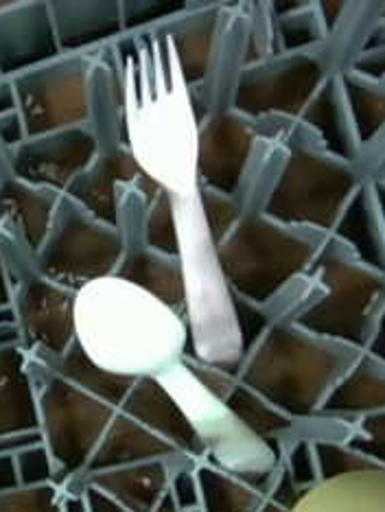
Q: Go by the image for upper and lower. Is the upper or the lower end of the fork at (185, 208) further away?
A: lower
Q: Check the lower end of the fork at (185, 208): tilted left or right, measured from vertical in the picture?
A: right
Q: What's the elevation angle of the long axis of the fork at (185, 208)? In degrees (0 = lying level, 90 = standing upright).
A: 37°
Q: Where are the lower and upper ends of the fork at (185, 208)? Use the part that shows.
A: (226, 364) and (141, 42)
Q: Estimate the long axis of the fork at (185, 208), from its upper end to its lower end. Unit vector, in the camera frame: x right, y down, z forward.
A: [0.25, 0.87, 0.42]
